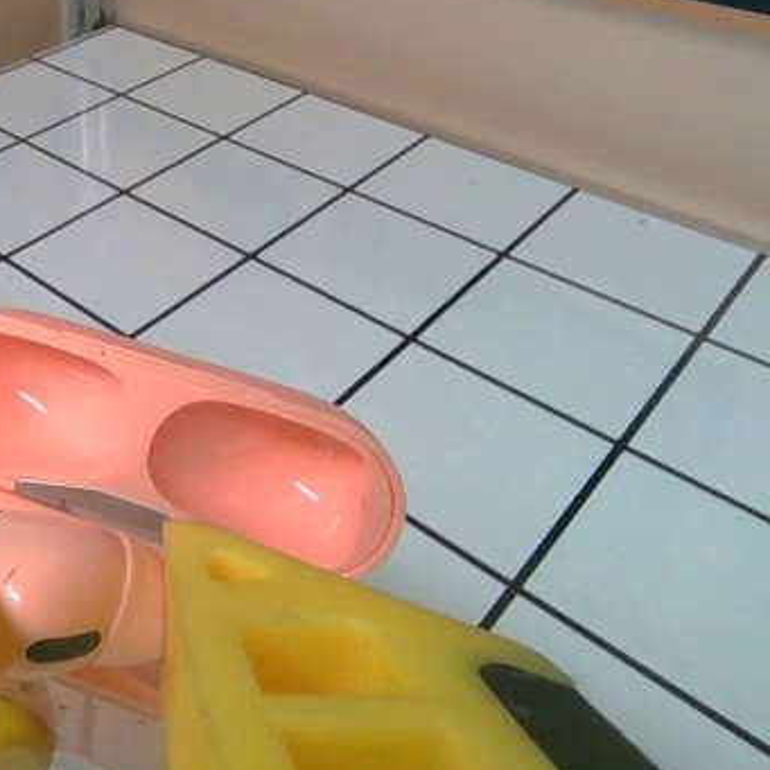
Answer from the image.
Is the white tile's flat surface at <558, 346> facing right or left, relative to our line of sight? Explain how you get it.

Normal (right, down, forward): (0.18, -0.72, -0.67)
Result: right

